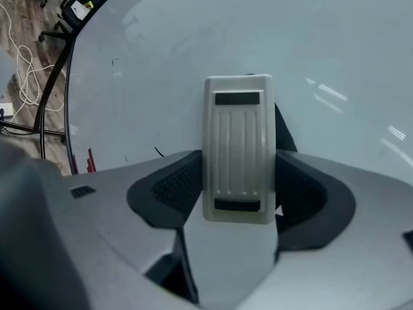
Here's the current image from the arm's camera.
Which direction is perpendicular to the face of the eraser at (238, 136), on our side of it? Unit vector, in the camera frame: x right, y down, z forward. [-0.35, 0.16, -0.92]
